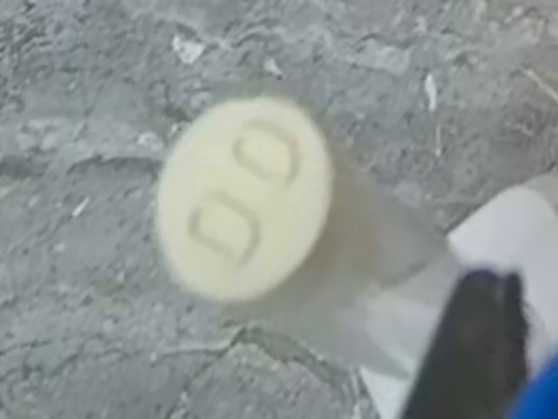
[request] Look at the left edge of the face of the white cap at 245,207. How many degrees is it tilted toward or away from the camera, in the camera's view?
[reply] Away by 16 degrees
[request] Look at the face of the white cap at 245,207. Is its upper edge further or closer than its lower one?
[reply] Further
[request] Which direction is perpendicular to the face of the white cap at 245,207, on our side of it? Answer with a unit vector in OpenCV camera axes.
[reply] [-0.26, -0.17, -0.95]
